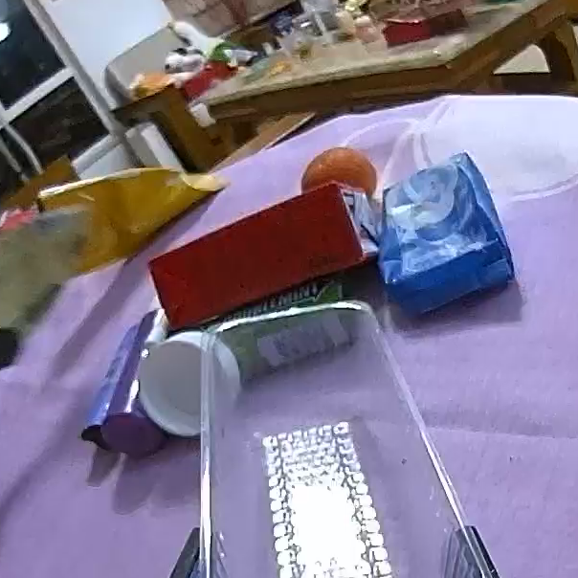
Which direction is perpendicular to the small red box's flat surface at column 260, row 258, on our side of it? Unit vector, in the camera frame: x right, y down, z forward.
(-0.19, 0.03, -0.98)
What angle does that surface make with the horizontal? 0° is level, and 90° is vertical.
58 degrees.
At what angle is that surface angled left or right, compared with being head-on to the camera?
Left by 14 degrees.
